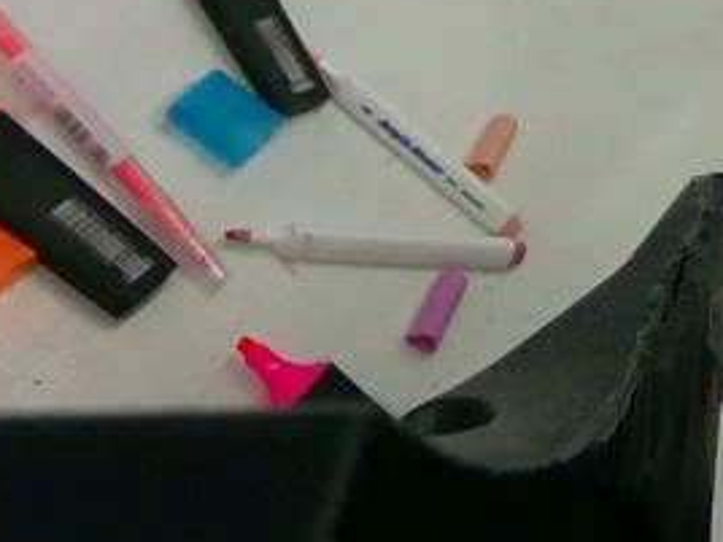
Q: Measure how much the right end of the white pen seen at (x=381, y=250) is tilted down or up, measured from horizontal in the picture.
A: 4° down
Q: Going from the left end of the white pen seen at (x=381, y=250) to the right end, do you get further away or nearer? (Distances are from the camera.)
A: further away
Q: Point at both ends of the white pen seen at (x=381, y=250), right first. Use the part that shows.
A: (x=524, y=259) and (x=223, y=240)
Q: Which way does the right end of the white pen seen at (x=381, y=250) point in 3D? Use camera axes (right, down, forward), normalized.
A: (0.93, 0.09, 0.36)
